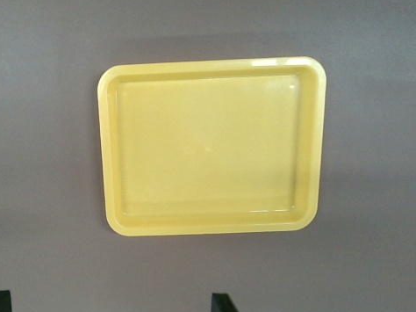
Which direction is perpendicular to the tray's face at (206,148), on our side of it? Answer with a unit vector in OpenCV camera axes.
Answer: [0.16, 0.17, -0.97]
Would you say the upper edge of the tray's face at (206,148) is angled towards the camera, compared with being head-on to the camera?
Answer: Yes
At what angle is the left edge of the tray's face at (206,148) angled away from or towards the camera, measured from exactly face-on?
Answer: Towards by 9°
